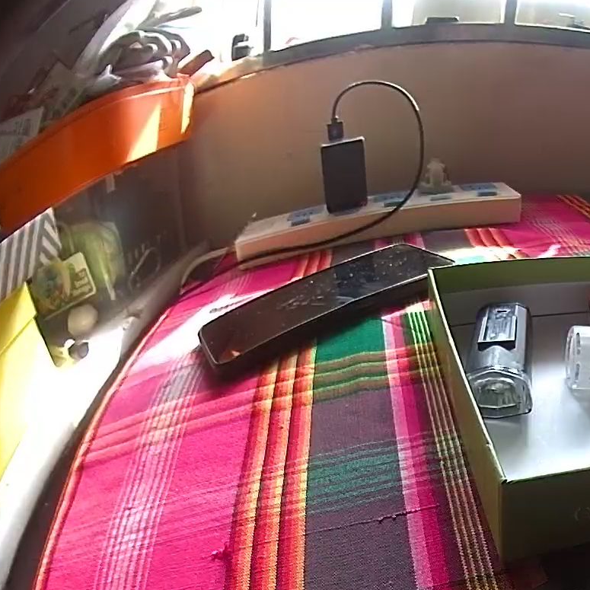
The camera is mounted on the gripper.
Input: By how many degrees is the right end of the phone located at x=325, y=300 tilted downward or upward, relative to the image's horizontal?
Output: 23 deg upward
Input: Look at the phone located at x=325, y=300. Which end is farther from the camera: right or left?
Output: The right end
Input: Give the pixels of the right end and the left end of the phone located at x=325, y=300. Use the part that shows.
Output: x=451, y=255 and x=205, y=360
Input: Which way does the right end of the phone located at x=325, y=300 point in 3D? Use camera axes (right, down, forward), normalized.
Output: (0.90, -0.34, 0.26)
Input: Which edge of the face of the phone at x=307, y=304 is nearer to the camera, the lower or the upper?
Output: The lower edge
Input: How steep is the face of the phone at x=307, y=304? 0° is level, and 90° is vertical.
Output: 1 deg
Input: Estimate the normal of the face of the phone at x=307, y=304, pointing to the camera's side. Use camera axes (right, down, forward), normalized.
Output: (-0.25, -0.90, -0.35)
